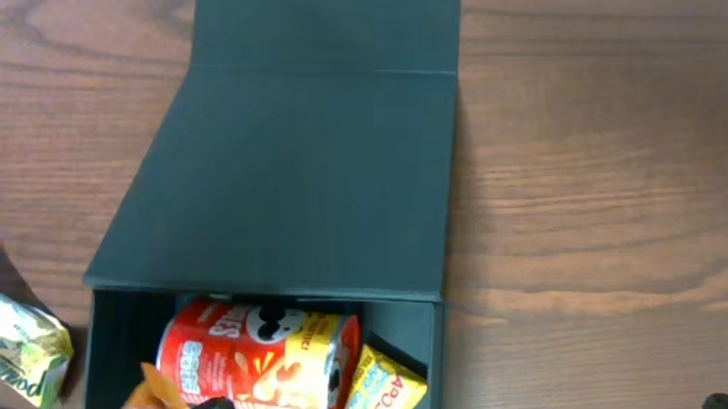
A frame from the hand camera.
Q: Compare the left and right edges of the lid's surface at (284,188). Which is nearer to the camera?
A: the right edge
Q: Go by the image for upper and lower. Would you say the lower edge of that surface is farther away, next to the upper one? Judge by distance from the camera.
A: no
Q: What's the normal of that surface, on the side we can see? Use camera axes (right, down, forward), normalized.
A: [-0.17, -0.60, -0.78]
